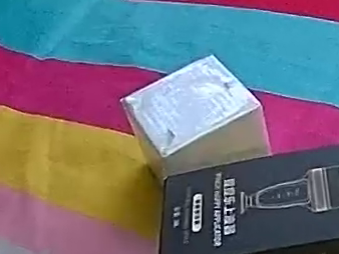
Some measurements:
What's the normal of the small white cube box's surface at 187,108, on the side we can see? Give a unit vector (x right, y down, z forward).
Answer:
(-0.29, -0.73, -0.62)
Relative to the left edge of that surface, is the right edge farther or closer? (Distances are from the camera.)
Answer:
Closer.
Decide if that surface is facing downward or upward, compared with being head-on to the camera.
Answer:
Upward.
